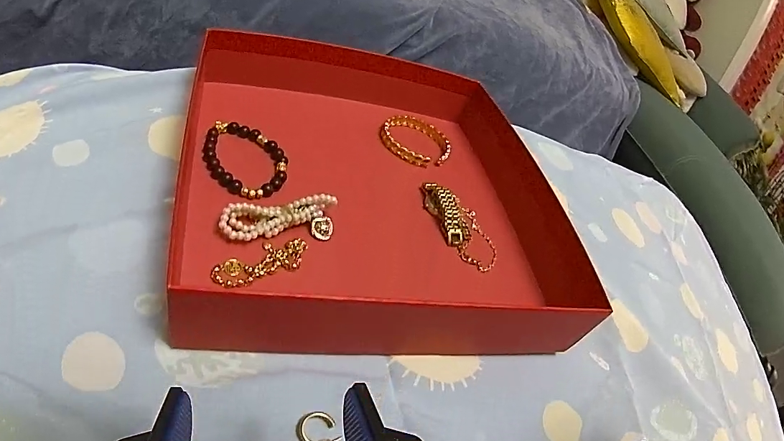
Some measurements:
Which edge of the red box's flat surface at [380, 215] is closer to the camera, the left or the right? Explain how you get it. Normal (right, down, forward): x=0.38, y=-0.66, z=-0.65
Result: The left edge.
